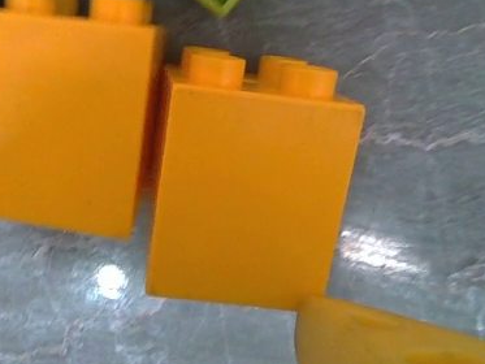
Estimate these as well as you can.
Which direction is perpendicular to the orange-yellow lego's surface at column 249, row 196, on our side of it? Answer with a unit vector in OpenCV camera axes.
(0.18, 0.32, -0.93)

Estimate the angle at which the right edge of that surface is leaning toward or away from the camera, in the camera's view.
12 deg away from the camera

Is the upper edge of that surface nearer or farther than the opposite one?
Nearer

